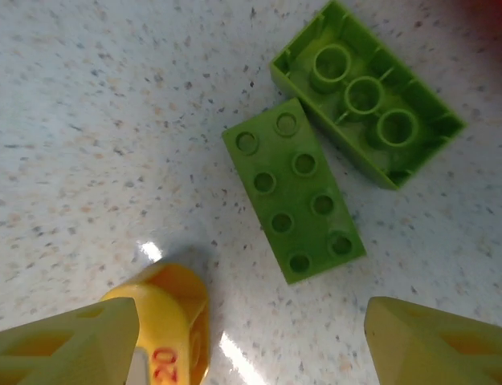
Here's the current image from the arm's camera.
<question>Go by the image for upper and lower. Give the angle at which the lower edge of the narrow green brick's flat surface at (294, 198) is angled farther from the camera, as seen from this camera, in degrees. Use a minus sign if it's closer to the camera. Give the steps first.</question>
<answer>Normal (right, down, forward): [-0.12, 0.04, -0.99]
Result: 3</answer>
